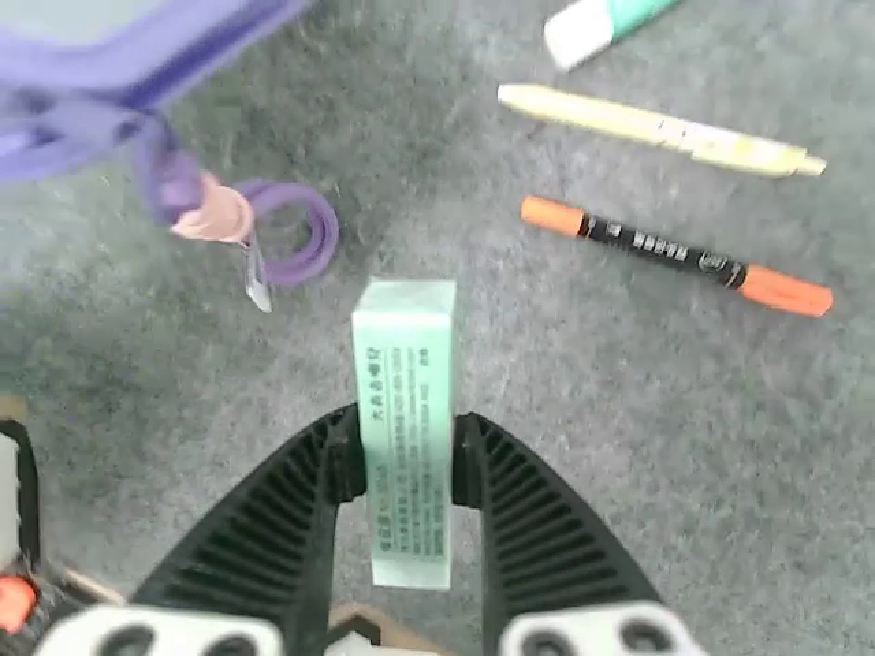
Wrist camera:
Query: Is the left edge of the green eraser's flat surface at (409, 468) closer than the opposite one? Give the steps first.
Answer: Normal (right, down, forward): [-0.16, 0.36, -0.92]
Result: no
